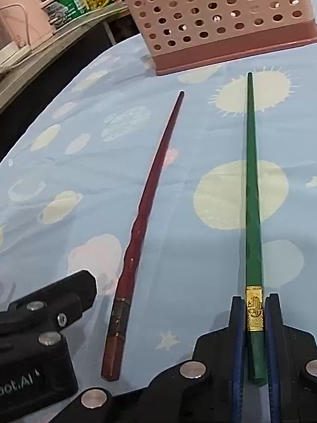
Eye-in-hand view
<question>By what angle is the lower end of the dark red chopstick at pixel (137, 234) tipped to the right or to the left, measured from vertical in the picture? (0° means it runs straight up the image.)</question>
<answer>14 degrees to the left</answer>
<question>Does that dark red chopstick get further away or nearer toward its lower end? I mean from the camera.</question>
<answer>nearer</answer>
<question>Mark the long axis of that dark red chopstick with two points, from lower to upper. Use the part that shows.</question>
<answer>(109, 381) and (182, 91)</answer>
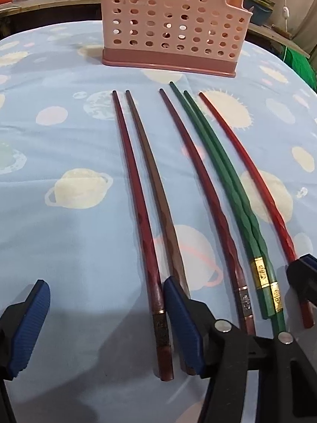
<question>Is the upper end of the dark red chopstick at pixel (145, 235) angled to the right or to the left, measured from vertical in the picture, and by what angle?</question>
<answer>10 degrees to the left</answer>
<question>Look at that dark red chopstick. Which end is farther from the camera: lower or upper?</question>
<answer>the upper end</answer>
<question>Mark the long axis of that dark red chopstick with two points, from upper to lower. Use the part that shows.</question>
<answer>(113, 91) and (166, 380)</answer>
